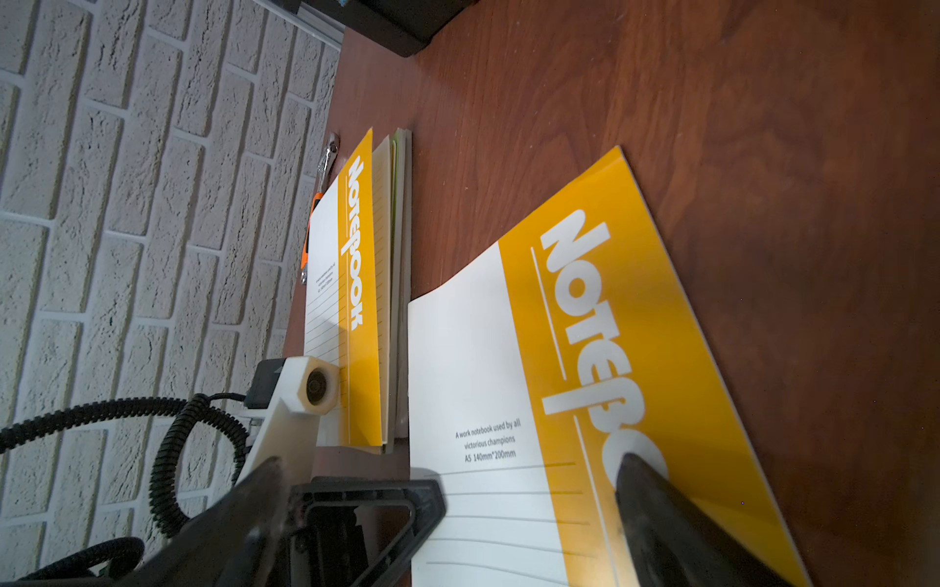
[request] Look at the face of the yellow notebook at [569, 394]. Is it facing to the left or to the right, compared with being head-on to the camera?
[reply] Left
